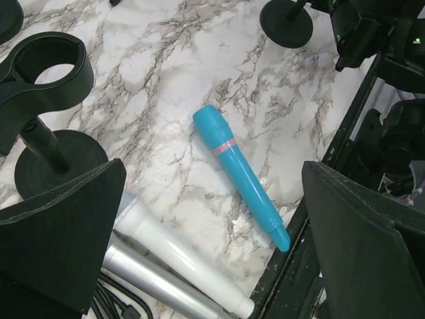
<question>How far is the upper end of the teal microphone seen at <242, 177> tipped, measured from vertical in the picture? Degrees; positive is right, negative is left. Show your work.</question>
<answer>Ends: upper <199, 109>; lower <288, 250>
Result: -32</answer>
